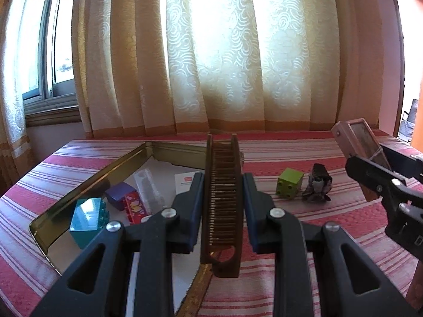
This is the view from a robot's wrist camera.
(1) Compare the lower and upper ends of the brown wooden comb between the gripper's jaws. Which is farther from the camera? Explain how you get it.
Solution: Ends: upper (224, 134); lower (222, 278)
Axis, lower to upper (right, down, forward): (0.06, -0.84, 0.54)
Result: Upper.
